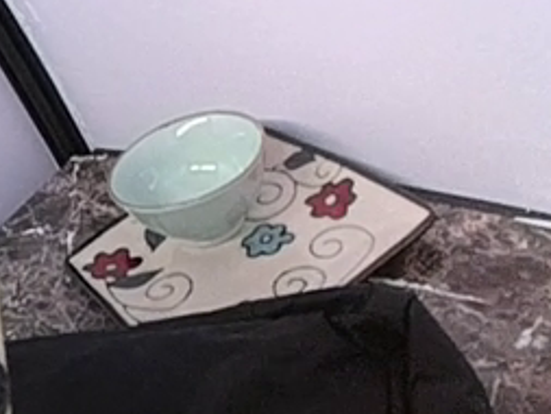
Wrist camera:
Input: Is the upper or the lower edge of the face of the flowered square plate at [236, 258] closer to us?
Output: The lower edge.
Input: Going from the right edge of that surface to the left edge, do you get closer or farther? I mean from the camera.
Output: Farther.
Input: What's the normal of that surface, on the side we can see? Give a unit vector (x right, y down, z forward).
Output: (-0.25, -0.77, -0.58)
